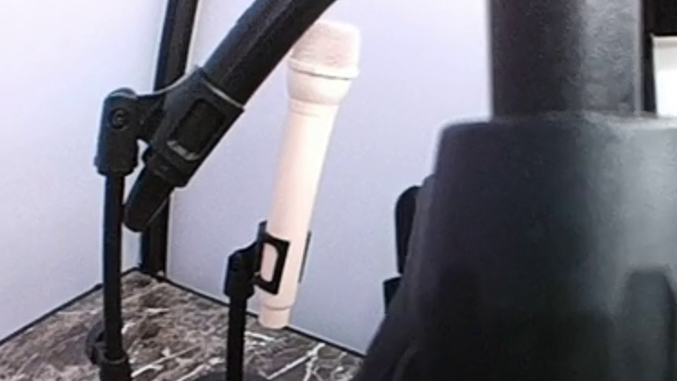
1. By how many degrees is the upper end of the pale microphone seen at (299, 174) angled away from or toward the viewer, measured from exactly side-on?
Toward by 18 deg.
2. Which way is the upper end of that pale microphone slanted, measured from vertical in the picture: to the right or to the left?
Right.
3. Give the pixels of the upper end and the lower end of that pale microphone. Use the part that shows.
(335, 21) and (276, 328)
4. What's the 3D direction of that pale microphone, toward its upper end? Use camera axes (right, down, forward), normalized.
[0.18, -0.93, -0.31]
